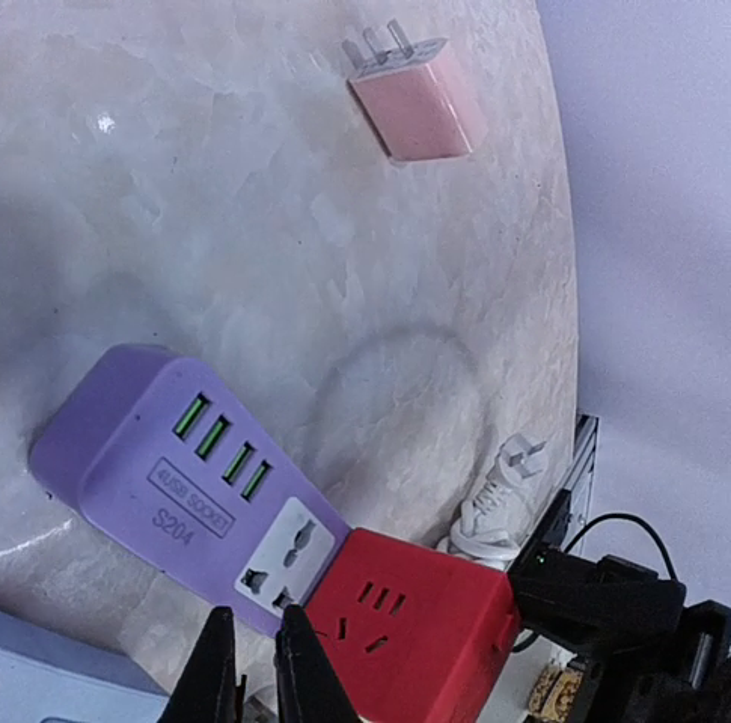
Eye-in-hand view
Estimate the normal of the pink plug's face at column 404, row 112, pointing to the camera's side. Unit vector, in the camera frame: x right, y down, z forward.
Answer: (-0.56, 0.72, -0.42)
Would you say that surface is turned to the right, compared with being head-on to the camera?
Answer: No
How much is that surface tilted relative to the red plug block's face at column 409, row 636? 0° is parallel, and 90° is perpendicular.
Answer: 90°
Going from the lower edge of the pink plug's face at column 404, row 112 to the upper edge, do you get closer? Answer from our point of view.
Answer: Yes
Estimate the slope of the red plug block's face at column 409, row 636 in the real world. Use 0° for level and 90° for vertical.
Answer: 88°
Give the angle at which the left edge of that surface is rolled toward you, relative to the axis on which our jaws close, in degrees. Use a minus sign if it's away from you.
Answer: -30
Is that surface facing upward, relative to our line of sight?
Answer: Yes
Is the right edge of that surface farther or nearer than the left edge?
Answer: Nearer
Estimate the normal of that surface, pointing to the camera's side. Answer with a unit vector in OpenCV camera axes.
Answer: (-0.40, -0.68, -0.62)
